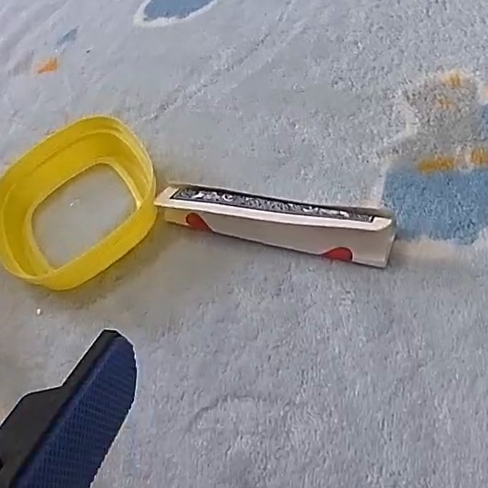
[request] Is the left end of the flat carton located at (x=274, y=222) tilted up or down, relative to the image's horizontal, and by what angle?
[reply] Up by 10°
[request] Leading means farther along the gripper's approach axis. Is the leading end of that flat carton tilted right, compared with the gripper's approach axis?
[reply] No
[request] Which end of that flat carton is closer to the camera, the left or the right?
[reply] Right
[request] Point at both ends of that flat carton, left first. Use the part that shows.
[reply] (x=155, y=199) and (x=394, y=243)
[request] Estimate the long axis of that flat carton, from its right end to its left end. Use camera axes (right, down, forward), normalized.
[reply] [-0.89, -0.18, 0.42]
